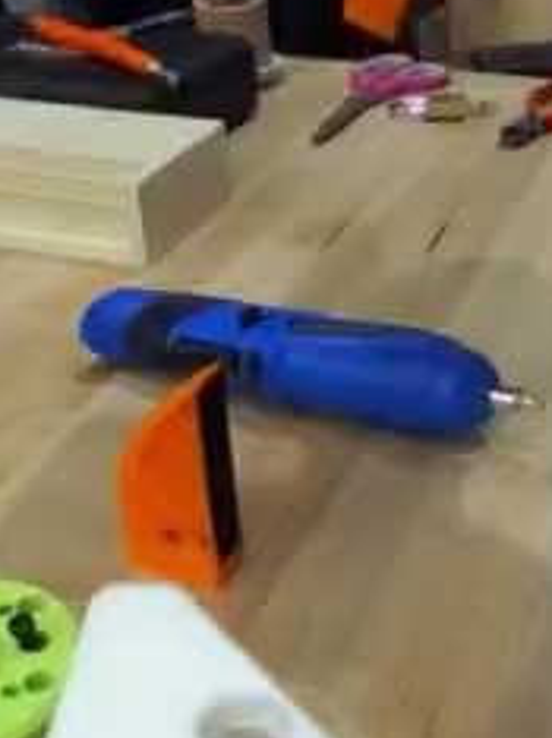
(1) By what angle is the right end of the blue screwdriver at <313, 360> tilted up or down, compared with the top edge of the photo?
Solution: down by 13°
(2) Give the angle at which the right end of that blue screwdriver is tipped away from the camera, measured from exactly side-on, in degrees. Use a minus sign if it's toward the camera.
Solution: -28
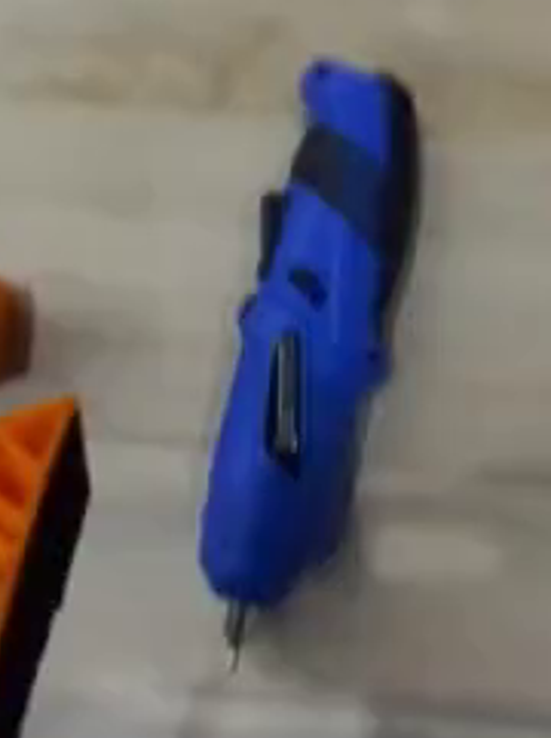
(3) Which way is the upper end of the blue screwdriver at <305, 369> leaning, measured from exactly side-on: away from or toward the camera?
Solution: away
